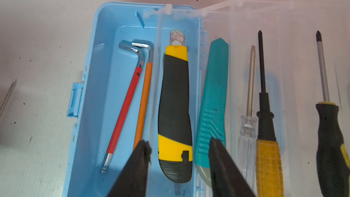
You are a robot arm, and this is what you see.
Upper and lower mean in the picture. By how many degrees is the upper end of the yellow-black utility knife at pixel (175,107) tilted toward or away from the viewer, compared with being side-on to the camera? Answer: 0°
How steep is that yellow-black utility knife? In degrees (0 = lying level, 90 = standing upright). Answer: 2°
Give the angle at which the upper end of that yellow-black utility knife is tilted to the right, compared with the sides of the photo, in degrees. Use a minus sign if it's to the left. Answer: 1
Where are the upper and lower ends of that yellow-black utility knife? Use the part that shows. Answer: (175,44) and (174,183)
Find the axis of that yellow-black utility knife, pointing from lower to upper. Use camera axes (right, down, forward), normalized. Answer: x=0.01, y=-1.00, z=0.04
